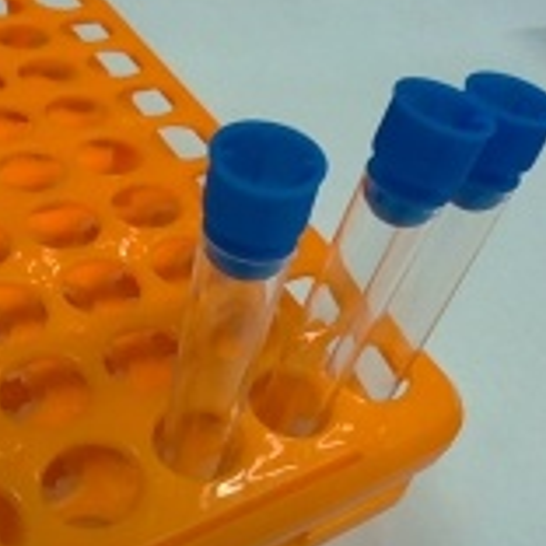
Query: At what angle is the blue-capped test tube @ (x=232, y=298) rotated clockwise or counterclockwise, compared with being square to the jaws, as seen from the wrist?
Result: 12° clockwise
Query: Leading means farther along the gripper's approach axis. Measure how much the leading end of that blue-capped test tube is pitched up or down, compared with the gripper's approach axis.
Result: 63° down
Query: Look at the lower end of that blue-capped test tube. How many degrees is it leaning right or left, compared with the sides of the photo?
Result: 15° left
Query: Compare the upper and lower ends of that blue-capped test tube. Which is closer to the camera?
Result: upper
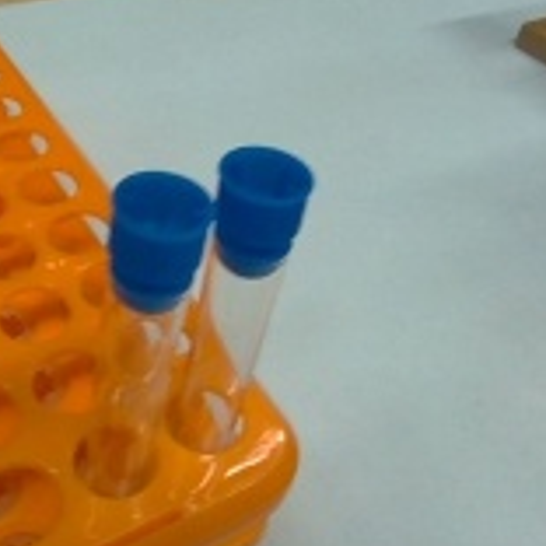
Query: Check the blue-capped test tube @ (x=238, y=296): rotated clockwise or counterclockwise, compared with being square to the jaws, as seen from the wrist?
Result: clockwise
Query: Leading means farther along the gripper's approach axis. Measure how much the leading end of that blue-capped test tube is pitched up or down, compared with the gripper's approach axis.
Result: 70° down
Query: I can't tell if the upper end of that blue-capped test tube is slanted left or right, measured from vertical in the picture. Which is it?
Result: right
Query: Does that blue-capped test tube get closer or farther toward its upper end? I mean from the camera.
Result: closer
